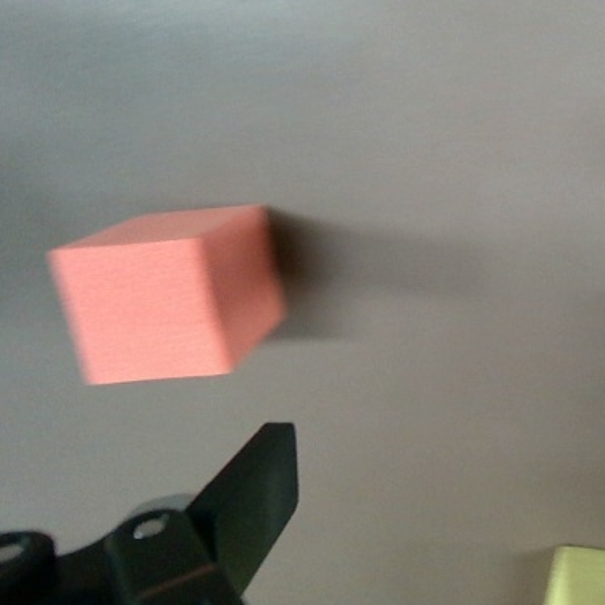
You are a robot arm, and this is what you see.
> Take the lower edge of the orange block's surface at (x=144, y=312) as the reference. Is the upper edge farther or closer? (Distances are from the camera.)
closer
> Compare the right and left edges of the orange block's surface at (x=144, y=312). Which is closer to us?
the right edge
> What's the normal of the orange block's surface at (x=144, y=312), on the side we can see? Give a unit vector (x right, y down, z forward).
(-0.30, 0.36, -0.88)
